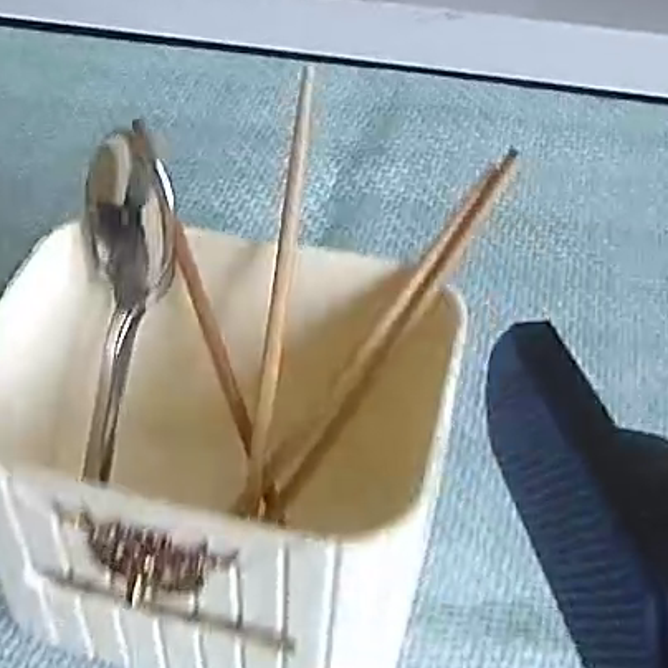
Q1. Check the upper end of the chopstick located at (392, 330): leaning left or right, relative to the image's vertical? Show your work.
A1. Ends: upper (510, 148); lower (267, 506)
Result: Right

